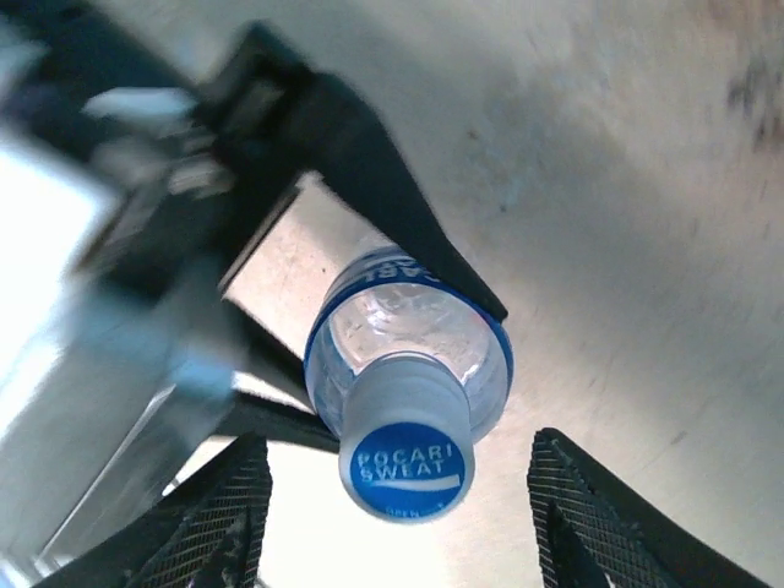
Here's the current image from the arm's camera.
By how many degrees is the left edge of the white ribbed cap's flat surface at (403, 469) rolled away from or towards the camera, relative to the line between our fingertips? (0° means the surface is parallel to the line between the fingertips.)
2 degrees towards.
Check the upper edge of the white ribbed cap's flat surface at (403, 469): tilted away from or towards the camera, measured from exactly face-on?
Towards.
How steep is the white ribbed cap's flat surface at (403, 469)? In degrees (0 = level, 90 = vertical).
13 degrees.
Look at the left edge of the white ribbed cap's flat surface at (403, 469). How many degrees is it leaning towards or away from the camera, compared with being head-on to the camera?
2 degrees towards.
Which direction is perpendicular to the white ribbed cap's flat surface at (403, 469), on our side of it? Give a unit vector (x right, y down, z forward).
(0.01, 0.12, -0.99)
